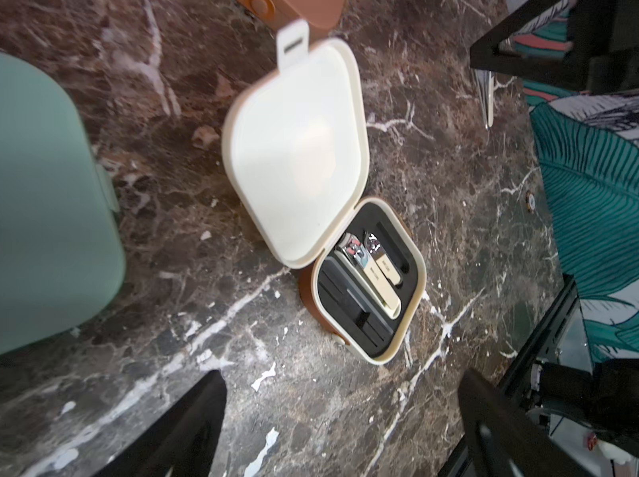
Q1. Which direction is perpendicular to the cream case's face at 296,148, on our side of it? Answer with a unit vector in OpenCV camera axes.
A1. x=0.80, y=0.31, z=-0.52

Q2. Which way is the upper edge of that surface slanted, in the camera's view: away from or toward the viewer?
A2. toward

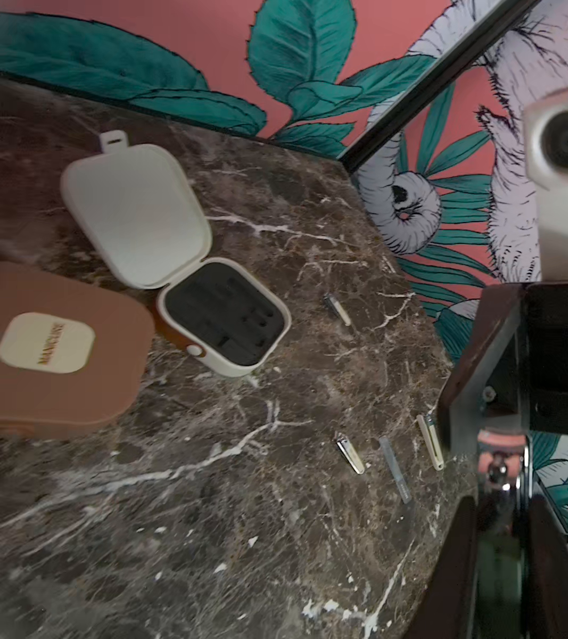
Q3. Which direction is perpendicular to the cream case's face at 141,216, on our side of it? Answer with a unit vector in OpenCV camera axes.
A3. x=0.84, y=-0.04, z=-0.54

